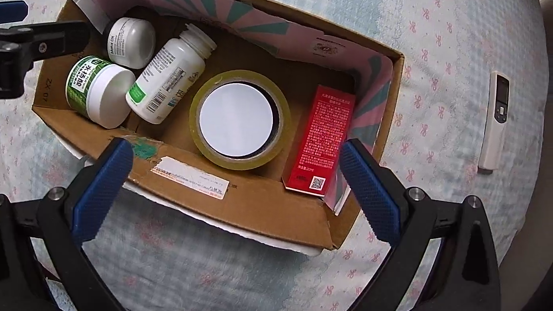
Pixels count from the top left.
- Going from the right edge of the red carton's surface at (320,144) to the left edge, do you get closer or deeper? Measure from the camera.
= closer
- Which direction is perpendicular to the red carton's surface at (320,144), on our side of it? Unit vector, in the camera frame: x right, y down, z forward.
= x=0.08, y=0.20, z=-0.98
